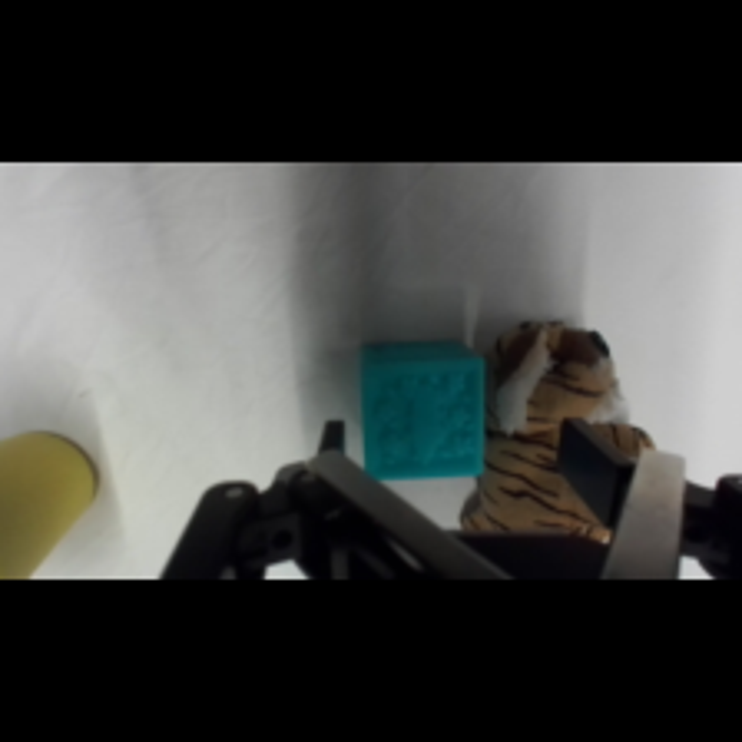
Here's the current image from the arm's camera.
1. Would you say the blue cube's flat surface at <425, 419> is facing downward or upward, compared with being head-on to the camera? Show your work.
Normal (right, down, forward): (0.00, 0.18, -0.98)
Result: Downward.
